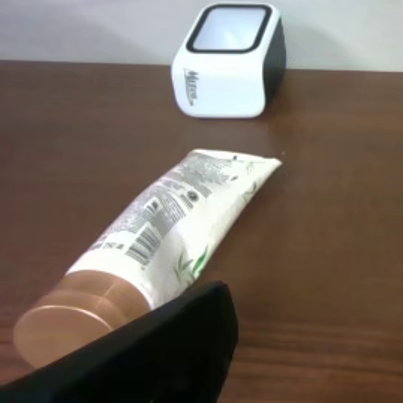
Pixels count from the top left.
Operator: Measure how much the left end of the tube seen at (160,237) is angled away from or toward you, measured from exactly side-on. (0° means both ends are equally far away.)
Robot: 52° toward
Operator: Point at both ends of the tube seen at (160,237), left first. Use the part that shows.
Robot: (31,364) and (257,142)
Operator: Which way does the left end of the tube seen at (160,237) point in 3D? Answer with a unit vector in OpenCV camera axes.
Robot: [-0.39, 0.44, -0.81]
